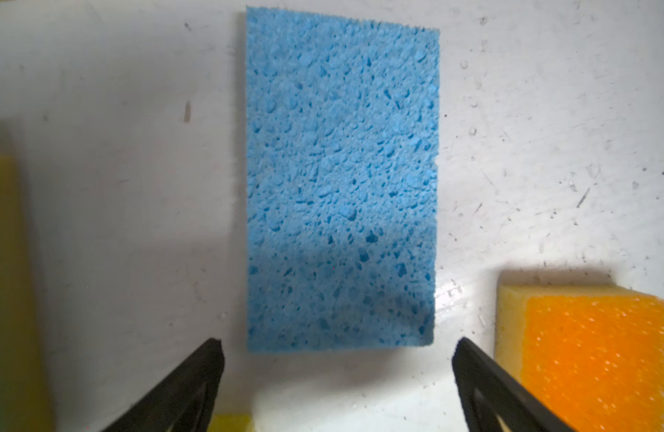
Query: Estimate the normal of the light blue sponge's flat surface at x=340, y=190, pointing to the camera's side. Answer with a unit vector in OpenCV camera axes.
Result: (0.11, 0.04, -0.99)
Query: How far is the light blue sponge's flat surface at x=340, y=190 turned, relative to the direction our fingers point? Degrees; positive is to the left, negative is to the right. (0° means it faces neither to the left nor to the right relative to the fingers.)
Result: -7
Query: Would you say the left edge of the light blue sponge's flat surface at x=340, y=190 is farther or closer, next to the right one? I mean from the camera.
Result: closer
